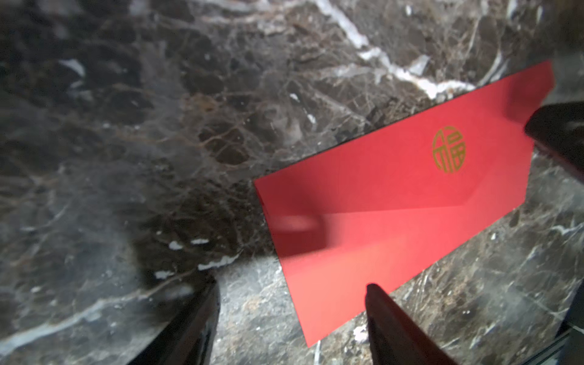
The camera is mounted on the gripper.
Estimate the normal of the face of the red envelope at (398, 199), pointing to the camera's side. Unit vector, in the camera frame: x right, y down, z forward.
(0.37, 0.29, -0.88)
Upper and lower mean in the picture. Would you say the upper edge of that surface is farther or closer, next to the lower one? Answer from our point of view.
Closer.
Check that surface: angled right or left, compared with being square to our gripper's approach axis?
Right.
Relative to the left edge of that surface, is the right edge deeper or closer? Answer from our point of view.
Deeper.
